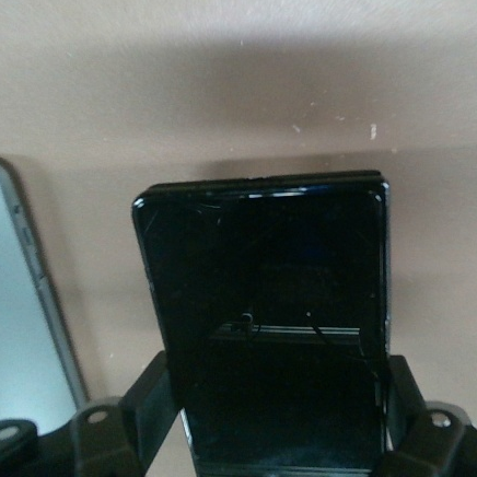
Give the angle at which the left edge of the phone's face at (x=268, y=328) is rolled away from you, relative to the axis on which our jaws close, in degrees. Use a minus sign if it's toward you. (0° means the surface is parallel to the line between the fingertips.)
3
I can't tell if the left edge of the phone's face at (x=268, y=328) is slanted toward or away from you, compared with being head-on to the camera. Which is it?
away
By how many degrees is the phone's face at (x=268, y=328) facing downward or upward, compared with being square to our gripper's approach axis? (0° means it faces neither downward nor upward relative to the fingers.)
13 deg down
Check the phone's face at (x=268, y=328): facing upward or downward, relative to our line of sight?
down
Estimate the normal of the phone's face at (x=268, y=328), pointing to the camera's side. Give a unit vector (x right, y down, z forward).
(-0.20, 0.38, -0.90)
